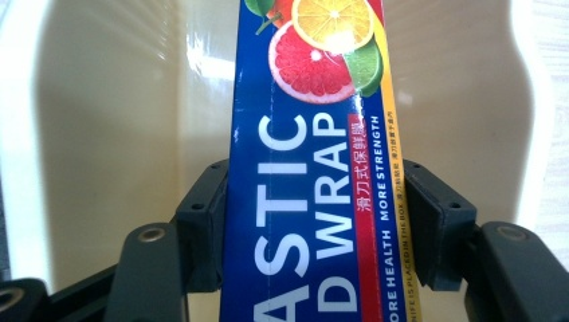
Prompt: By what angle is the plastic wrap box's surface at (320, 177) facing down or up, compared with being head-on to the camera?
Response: Up by 11 degrees

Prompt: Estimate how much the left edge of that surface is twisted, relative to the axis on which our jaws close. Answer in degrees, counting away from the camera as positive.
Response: -2

